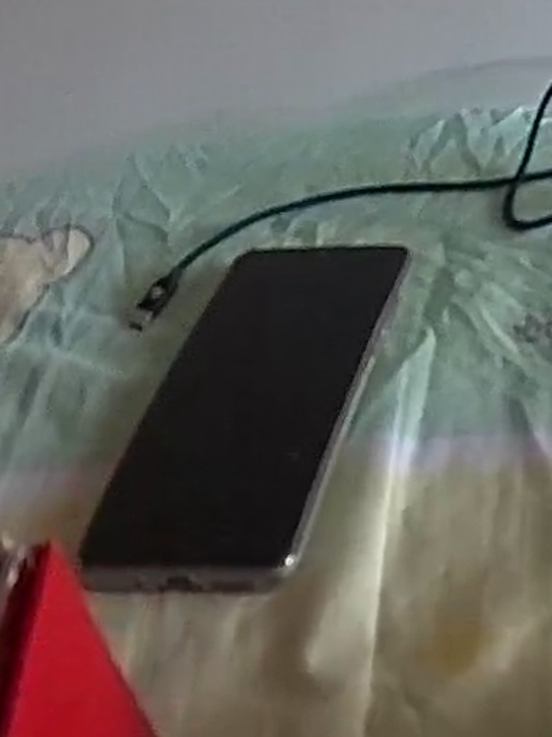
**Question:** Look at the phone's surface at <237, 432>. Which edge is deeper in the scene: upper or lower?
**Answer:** The upper edge.

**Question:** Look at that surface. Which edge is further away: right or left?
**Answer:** The left edge.

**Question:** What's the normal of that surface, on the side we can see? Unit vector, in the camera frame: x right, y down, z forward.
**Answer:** [-0.20, -0.77, -0.61]

